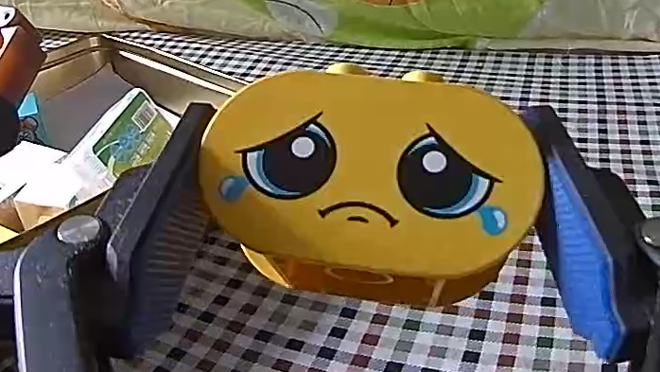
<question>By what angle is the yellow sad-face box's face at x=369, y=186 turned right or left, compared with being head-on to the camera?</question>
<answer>1 degree left</answer>
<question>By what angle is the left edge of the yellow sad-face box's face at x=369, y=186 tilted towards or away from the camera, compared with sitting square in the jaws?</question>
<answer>2 degrees away</answer>
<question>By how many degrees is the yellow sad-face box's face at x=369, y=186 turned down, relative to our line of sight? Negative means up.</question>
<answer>-21</answer>
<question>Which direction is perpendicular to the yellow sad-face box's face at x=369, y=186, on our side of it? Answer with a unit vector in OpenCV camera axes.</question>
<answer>[-0.08, -0.36, -0.93]</answer>
